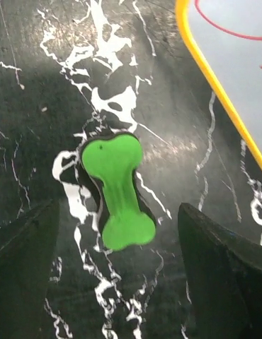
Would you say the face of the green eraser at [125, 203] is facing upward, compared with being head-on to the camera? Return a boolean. False
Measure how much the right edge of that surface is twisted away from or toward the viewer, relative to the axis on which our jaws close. 6 degrees away.
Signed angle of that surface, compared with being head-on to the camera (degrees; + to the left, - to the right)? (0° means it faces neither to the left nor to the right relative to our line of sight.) -8
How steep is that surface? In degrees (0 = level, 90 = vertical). 3 degrees.
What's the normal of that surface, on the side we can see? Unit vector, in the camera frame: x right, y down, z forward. (0.14, 0.30, -0.94)
